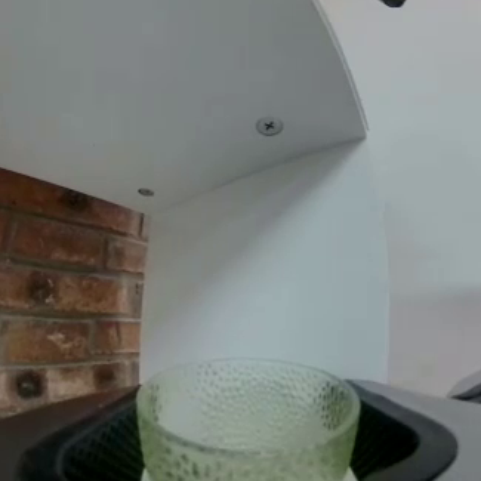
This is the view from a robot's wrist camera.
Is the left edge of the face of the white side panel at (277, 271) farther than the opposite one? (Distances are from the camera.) yes
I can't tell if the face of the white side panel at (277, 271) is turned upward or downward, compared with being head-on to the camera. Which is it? upward
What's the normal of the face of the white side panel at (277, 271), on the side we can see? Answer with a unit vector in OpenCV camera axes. [-0.60, -0.24, -0.77]
